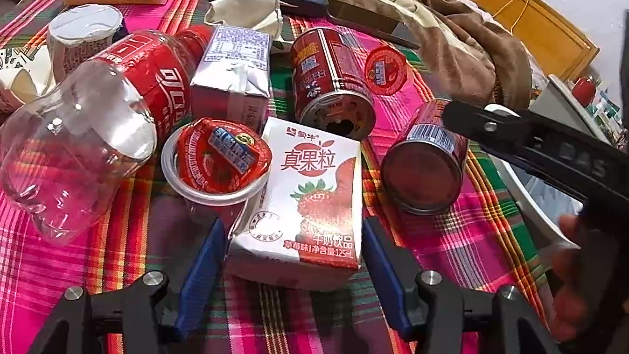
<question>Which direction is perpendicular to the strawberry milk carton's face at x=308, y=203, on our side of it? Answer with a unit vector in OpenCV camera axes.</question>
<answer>x=0.24, y=-0.55, z=-0.80</answer>
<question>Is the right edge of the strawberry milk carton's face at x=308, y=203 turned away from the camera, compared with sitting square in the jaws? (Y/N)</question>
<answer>Y</answer>
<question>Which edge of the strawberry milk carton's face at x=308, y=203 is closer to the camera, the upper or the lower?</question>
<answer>lower</answer>
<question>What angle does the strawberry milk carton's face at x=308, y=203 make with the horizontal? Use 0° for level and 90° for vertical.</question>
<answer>5 degrees</answer>
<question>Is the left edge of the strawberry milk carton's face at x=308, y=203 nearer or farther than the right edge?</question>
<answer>nearer</answer>
